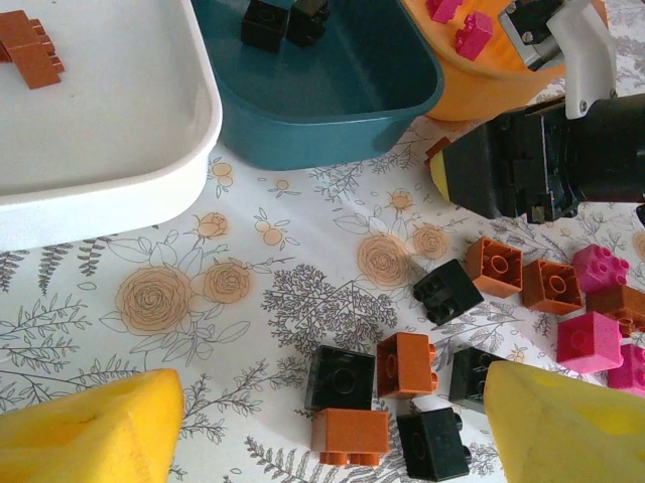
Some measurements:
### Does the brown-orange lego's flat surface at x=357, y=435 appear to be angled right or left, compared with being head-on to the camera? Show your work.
Normal (right, down, forward): (0.22, -0.46, -0.86)
Result: right

